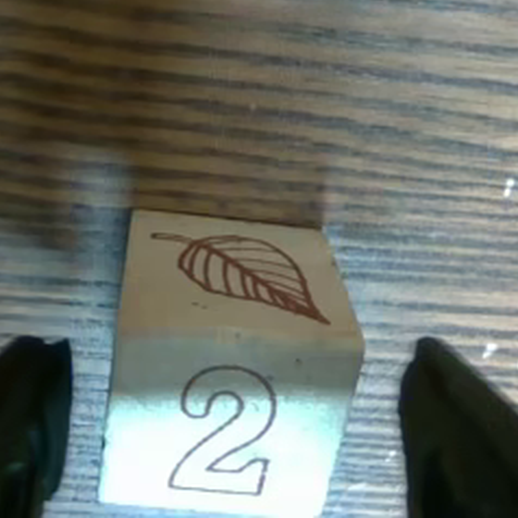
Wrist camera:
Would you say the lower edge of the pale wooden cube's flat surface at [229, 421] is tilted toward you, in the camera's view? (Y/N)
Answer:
N
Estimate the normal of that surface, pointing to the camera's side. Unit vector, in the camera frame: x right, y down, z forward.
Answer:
x=0.10, y=0.47, z=-0.88
